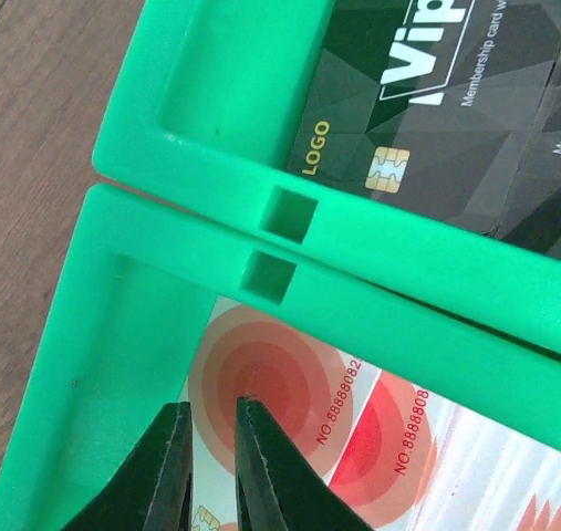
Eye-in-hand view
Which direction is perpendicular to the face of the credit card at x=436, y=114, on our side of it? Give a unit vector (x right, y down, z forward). [-0.25, 0.00, -0.97]
